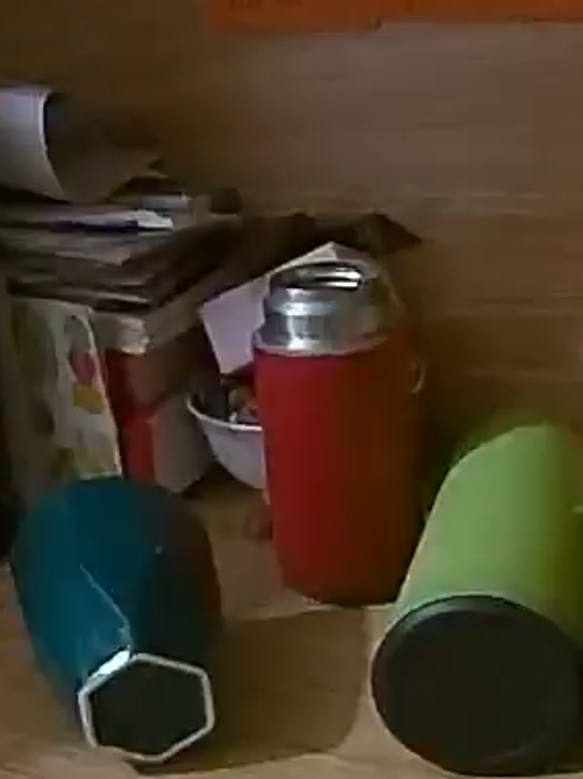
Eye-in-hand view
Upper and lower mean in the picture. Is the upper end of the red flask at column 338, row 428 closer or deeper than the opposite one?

closer

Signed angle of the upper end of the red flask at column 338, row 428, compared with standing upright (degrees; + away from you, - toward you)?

4

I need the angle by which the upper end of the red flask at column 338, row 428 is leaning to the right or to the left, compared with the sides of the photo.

to the left by 4 deg

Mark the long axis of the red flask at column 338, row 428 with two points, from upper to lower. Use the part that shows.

column 327, row 250 and column 349, row 605

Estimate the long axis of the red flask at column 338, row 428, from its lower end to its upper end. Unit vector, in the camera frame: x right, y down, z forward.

[-0.06, -0.96, -0.27]

